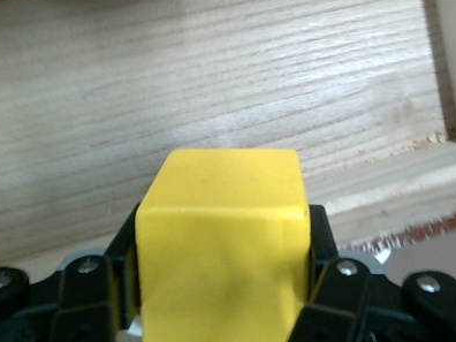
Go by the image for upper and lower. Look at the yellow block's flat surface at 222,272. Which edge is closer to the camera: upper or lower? Upper
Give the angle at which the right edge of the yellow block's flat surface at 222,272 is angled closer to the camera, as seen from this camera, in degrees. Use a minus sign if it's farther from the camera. 6
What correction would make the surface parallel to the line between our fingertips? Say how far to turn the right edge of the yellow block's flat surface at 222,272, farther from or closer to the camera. Turn it 1° farther from the camera
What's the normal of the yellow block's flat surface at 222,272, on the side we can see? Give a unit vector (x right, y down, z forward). x=-0.08, y=0.33, z=-0.94
